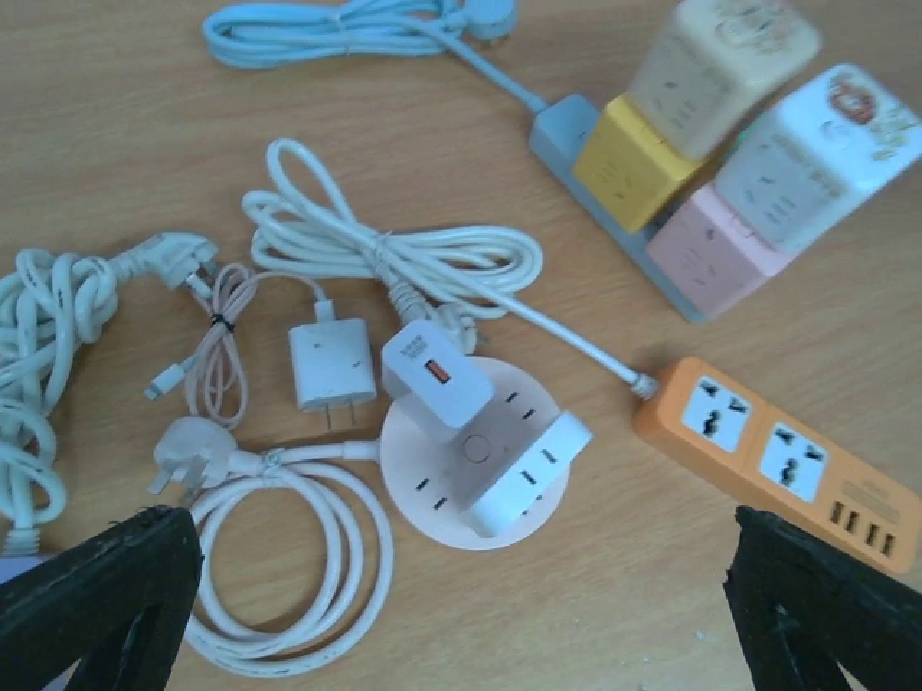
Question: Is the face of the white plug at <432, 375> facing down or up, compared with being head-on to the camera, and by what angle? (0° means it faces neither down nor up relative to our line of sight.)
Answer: Up by 16°

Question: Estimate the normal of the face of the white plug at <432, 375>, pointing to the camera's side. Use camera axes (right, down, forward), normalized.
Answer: [0.13, -0.33, -0.93]

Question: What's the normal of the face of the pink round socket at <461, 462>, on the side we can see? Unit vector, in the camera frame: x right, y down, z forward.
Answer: [0.14, -0.32, -0.94]

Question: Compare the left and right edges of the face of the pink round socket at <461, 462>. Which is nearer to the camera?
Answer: Left

